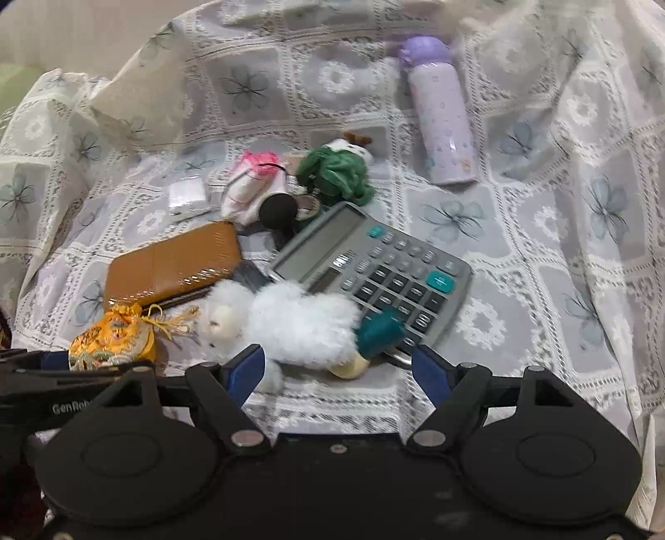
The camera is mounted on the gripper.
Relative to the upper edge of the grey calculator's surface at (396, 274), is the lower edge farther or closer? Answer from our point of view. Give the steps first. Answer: Normal (right, down, forward): [-0.04, -0.65, -0.76]
Result: Closer.
